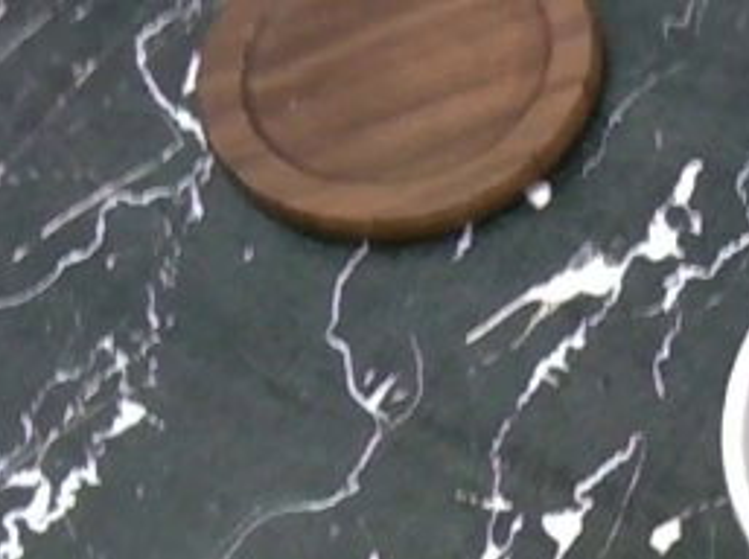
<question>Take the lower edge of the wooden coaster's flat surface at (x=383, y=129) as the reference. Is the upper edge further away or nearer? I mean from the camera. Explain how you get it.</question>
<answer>Normal (right, down, forward): x=-0.37, y=-0.61, z=-0.70
Result: further away</answer>
